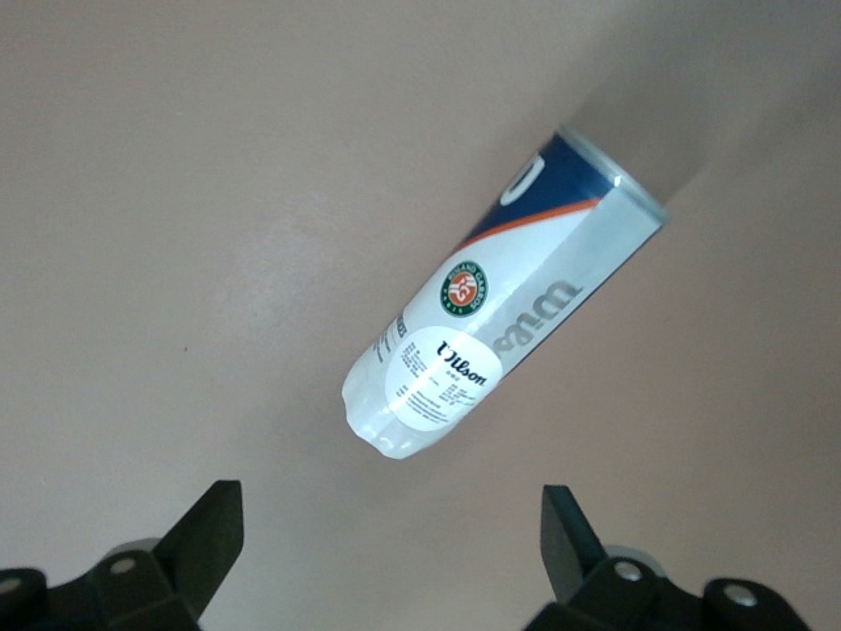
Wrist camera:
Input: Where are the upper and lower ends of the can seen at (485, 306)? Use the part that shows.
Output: (614, 162) and (364, 440)
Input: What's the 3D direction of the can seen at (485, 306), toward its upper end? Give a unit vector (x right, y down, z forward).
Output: [0.59, -0.71, -0.39]
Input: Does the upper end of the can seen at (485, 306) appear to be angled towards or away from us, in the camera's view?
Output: towards us
